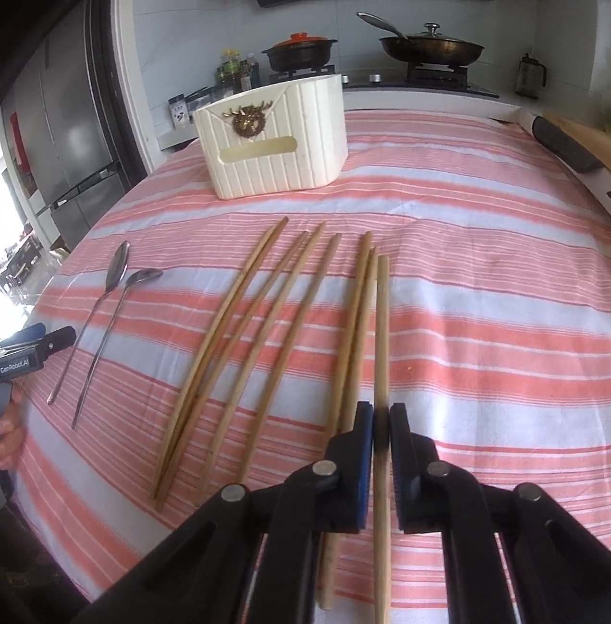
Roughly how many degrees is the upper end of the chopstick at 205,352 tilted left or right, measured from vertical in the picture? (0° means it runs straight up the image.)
25° right
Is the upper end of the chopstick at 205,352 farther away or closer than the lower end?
farther away
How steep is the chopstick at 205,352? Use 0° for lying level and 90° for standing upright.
0°
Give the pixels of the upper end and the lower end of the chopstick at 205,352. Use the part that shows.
284,216 and 153,498
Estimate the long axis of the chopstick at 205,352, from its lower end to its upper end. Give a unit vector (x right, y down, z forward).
[0.30, -0.77, 0.56]
